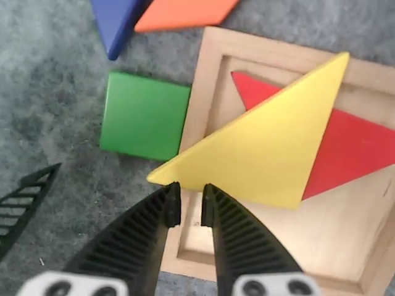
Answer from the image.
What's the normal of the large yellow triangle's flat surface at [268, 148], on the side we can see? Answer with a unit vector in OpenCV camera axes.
[-0.05, 0.34, -0.94]
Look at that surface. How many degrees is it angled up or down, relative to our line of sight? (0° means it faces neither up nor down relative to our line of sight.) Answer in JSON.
{"direction": "down", "degrees": 21}
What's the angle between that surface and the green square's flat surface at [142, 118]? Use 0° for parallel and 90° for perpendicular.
4 degrees
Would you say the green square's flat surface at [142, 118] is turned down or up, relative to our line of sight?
down
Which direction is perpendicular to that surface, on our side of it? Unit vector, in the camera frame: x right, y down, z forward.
[-0.02, 0.28, -0.96]
